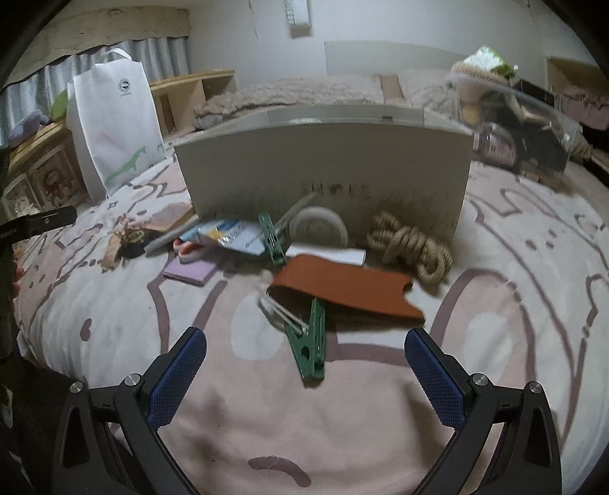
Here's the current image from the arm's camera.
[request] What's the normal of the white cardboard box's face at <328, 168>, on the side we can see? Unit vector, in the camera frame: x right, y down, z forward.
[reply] x=-0.30, y=0.61, z=-0.74
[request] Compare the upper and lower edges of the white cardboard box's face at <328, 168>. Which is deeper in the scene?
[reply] the lower edge
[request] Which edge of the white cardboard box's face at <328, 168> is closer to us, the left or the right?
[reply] the right edge
